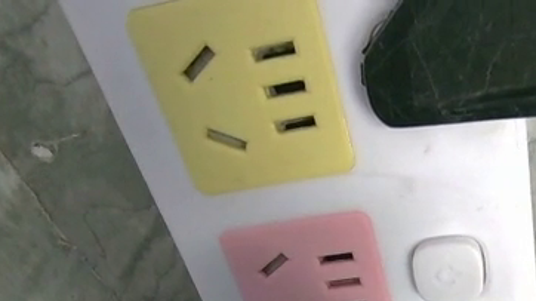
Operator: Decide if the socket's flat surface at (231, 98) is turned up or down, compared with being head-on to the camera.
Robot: down
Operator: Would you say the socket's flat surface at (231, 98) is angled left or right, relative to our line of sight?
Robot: left
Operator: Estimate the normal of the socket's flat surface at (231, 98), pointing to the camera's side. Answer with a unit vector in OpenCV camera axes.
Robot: [-0.30, 0.37, -0.88]
